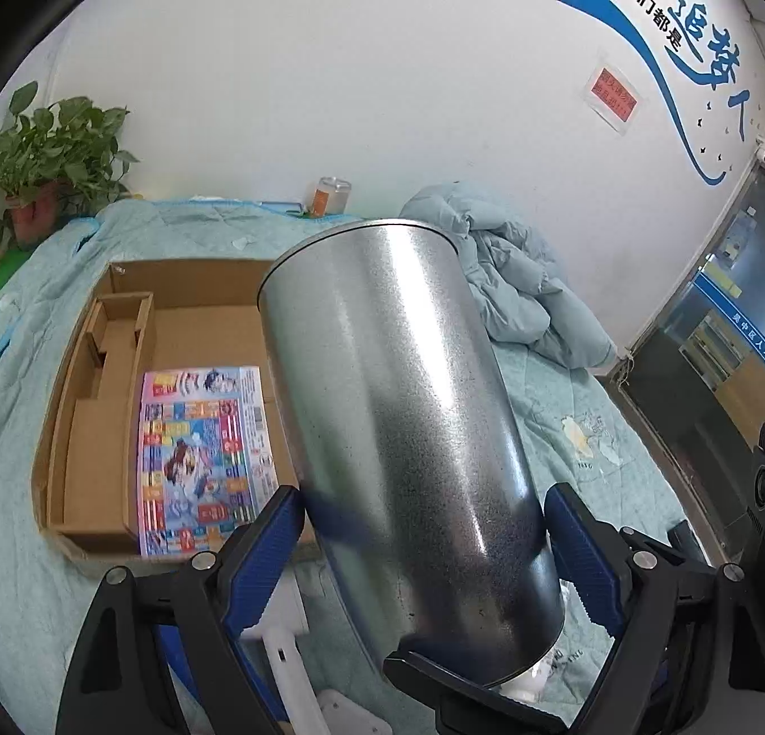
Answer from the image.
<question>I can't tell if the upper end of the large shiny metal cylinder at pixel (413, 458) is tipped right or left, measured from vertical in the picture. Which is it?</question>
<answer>Left.</answer>
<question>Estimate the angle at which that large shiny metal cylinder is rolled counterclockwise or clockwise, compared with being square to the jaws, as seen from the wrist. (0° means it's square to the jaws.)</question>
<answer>Counterclockwise by 20°.</answer>
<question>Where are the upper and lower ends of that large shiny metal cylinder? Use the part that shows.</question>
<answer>(343, 226) and (493, 684)</answer>
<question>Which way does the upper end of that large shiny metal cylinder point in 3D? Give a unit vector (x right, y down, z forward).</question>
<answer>x=-0.29, y=-0.93, z=0.22</answer>
